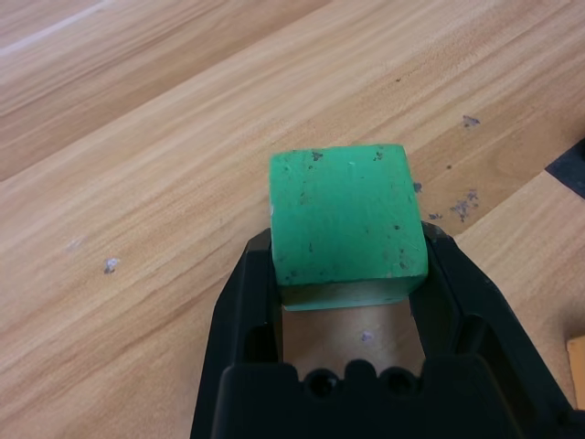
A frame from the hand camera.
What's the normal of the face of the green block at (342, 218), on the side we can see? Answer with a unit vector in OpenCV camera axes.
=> [-0.05, -0.37, -0.93]
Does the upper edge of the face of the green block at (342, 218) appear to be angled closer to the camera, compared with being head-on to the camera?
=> no
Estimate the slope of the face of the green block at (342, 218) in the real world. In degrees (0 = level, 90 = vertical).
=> 3 deg
